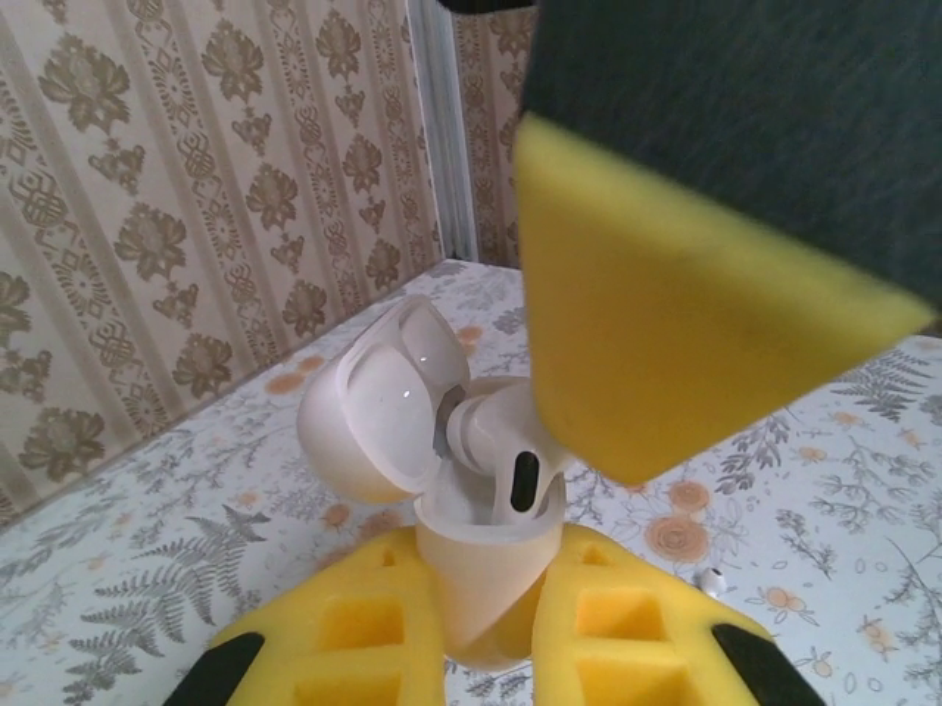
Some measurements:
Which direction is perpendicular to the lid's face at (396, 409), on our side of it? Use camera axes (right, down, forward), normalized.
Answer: x=0.81, y=-0.53, z=-0.25
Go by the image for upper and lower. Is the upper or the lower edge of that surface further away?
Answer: The upper edge
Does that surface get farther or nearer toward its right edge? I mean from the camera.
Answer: Farther
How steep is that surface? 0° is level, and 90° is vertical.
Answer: 61°
